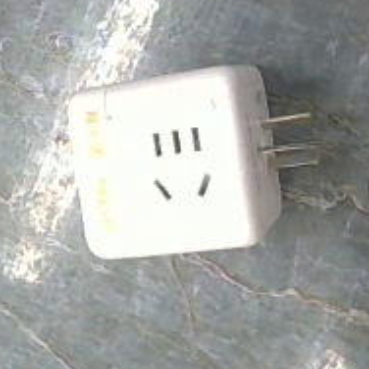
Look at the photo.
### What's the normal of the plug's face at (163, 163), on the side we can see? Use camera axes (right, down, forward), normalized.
x=-0.25, y=0.16, z=-0.96

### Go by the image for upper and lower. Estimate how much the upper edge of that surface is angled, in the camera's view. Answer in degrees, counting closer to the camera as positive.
8

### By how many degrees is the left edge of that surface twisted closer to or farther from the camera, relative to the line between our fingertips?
Farther by 16°

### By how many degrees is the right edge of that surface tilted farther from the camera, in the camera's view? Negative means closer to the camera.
-16

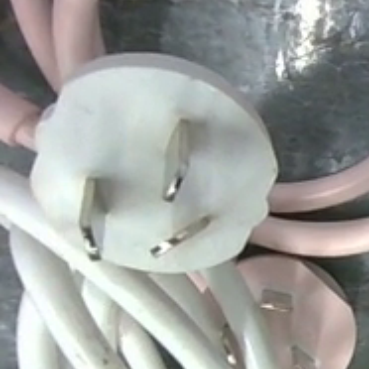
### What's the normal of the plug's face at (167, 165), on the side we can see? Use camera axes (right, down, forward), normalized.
x=-0.10, y=0.34, z=-0.93

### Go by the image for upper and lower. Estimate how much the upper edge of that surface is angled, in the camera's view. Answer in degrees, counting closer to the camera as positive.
19

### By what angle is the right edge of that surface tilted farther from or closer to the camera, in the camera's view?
Closer by 7°

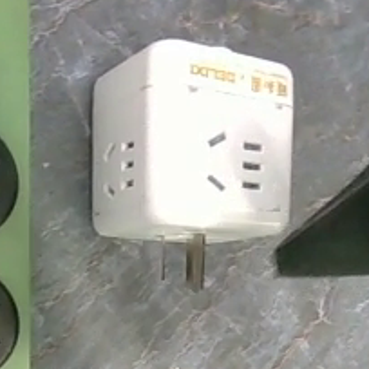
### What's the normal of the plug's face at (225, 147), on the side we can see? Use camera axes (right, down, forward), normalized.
x=0.50, y=-0.13, z=-0.85

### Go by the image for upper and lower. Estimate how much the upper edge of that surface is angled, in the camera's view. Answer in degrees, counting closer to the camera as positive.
-11

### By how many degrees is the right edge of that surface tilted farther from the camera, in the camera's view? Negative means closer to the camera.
34

